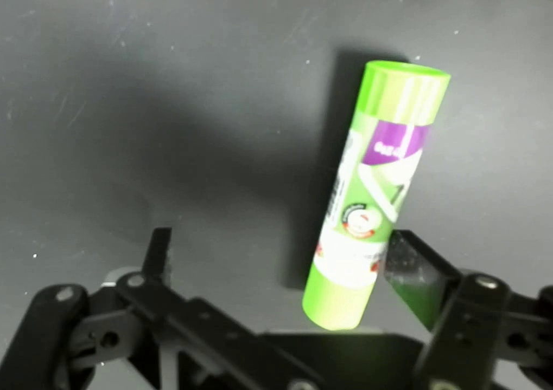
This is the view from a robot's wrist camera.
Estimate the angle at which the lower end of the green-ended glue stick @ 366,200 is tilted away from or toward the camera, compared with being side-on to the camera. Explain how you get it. Ends: lower 324,327; upper 410,63
Axis, upper to lower (right, down, forward): x=-0.19, y=0.90, z=0.40
Result: 24 deg away.
